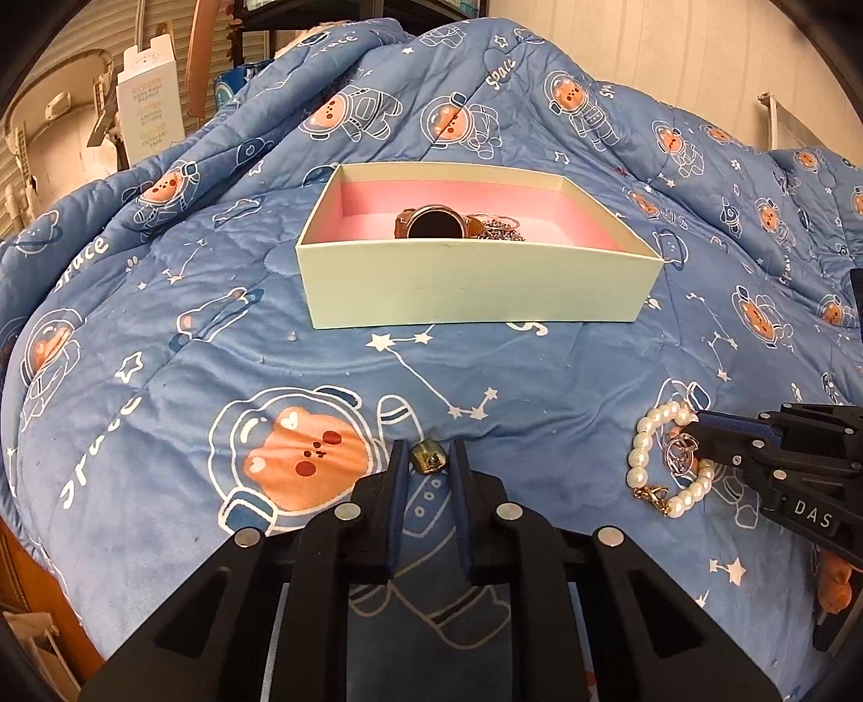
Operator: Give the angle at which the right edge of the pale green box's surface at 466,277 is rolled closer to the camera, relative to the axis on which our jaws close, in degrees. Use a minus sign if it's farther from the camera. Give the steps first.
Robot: Normal (right, down, forward): (0.11, 0.71, -0.69)
Line between the fingertips: (1.00, 0.01, 0.02)
Result: -6
